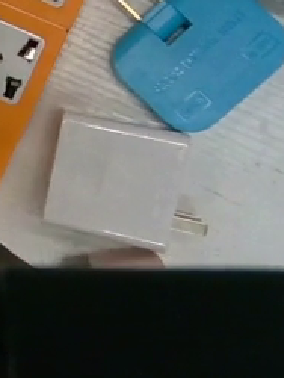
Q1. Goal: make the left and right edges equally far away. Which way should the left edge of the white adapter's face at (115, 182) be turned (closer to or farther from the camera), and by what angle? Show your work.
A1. Normal (right, down, forward): x=0.15, y=0.17, z=-0.97
Result: turn it farther from the camera by 6°

